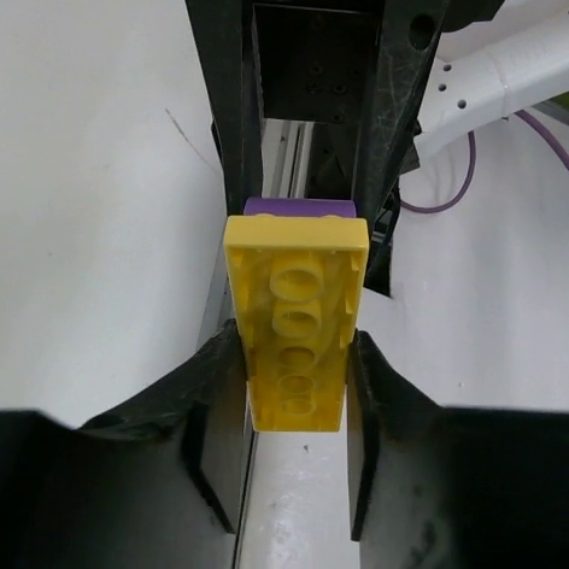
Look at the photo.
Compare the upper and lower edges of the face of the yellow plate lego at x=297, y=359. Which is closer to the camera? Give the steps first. Normal (right, down, forward): (-0.06, 0.67, -0.74)
Result: The upper edge
